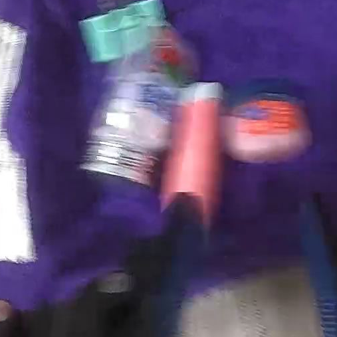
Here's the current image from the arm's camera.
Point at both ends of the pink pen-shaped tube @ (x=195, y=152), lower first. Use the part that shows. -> (x=188, y=222) and (x=203, y=81)
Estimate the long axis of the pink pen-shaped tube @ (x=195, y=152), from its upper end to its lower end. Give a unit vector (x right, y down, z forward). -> (-0.13, 0.90, -0.42)
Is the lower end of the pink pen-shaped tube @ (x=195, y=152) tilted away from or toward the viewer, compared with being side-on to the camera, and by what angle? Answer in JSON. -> {"direction": "toward", "degrees": 29}
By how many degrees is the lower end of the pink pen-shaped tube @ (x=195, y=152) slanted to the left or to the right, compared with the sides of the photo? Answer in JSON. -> {"direction": "left", "degrees": 6}
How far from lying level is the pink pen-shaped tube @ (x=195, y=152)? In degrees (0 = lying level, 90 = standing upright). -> 2°
